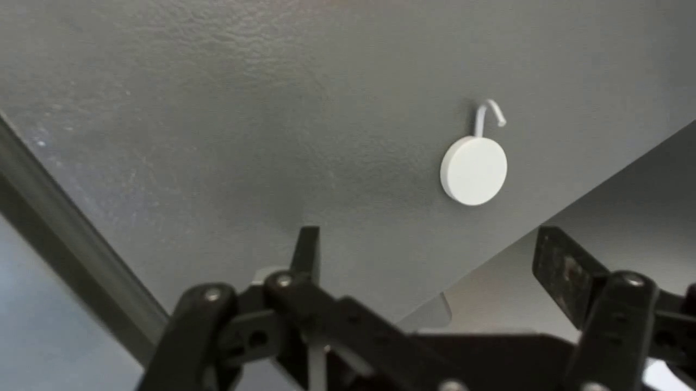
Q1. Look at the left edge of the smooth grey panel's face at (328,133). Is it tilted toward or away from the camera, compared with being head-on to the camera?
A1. toward

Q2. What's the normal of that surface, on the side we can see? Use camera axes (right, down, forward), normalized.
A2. (0.30, 0.26, -0.92)

